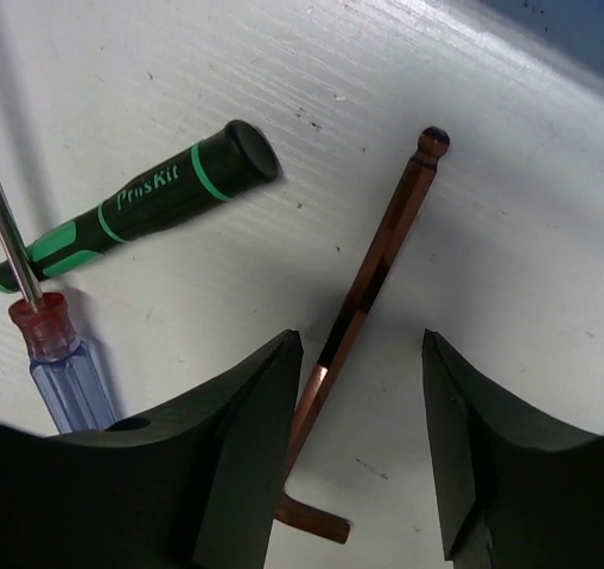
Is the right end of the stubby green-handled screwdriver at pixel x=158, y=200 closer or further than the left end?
Closer.

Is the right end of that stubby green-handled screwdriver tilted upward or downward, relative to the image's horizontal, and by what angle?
Upward by 28°.

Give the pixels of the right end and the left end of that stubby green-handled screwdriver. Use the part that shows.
x=268, y=142 and x=30, y=268

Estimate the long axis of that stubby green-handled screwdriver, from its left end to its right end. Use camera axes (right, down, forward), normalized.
[0.83, -0.32, -0.46]

